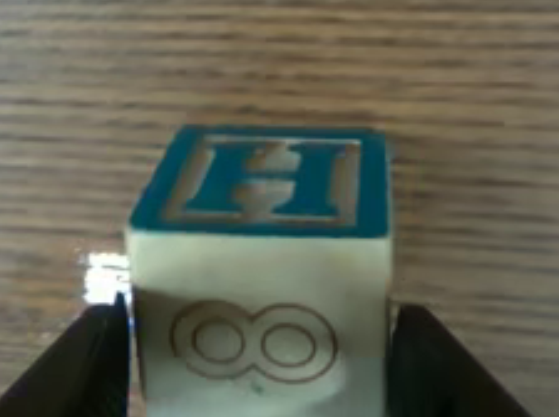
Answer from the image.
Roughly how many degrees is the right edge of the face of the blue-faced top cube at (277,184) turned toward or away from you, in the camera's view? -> 0°
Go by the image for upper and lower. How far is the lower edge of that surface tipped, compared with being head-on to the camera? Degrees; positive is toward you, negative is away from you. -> 62
